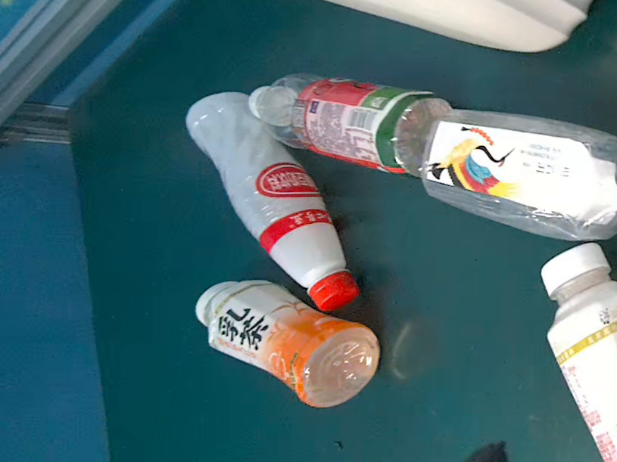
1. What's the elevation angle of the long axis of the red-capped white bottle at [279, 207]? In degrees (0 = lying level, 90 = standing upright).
9°.
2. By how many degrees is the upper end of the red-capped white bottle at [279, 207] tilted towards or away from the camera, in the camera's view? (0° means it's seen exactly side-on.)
Away by 29°.
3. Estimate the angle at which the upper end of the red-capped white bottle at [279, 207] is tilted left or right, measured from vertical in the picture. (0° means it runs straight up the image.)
Left by 33°.
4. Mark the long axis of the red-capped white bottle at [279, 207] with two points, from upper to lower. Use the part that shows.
[207, 96] and [344, 305]
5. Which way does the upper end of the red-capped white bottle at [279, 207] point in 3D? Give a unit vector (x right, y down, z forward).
x=-0.44, y=-0.79, z=0.43
